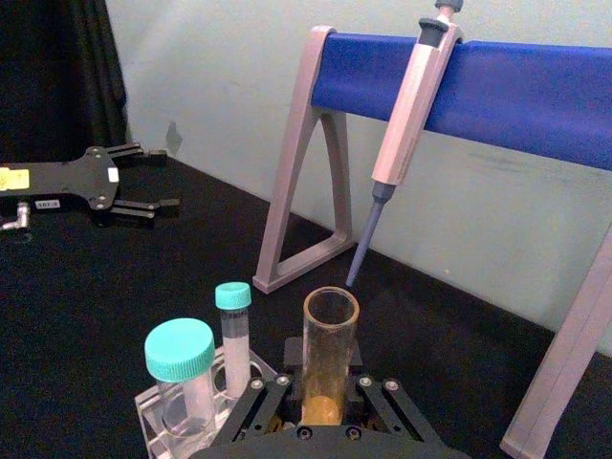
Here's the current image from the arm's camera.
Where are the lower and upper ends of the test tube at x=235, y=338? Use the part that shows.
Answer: x=240, y=397 and x=232, y=282
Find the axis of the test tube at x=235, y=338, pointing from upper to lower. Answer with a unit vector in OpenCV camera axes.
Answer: x=0.03, y=0.99, z=0.17
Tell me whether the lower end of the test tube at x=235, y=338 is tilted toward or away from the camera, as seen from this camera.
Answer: Away from the camera
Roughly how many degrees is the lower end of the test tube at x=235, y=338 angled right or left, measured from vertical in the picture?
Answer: 4° right
